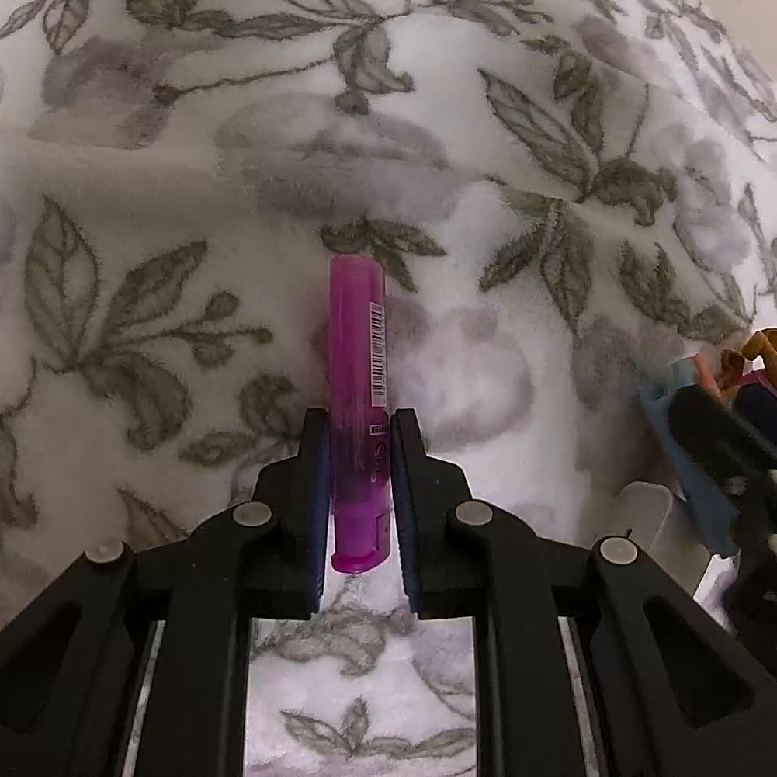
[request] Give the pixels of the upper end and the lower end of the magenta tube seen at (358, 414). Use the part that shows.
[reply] (353, 254) and (364, 573)
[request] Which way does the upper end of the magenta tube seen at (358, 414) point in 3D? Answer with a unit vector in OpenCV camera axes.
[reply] [-0.04, -1.00, -0.01]
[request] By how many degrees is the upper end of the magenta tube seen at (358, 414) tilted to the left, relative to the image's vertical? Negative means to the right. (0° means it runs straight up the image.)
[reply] 2
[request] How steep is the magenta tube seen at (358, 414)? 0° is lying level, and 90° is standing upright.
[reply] 0 degrees
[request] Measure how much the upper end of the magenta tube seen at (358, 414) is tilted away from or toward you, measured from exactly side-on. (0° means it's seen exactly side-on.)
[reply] 4 degrees toward
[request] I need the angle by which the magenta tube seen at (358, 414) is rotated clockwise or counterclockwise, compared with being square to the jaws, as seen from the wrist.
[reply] 3 degrees CCW
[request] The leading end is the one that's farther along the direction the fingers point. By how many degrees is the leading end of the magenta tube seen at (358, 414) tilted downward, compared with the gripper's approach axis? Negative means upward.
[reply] -65
